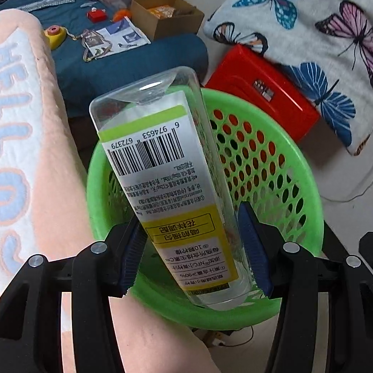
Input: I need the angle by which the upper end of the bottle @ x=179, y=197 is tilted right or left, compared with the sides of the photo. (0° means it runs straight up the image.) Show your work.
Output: Ends: upper x=137, y=80; lower x=227, y=310
Result: Left by 22 deg.
